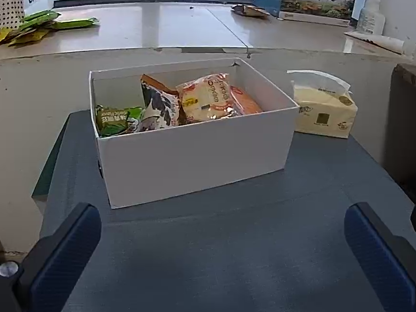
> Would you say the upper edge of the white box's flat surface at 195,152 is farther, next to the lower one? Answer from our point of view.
no
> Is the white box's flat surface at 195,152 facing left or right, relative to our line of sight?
right
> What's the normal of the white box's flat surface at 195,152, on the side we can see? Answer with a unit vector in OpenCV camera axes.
[0.38, 0.60, -0.70]
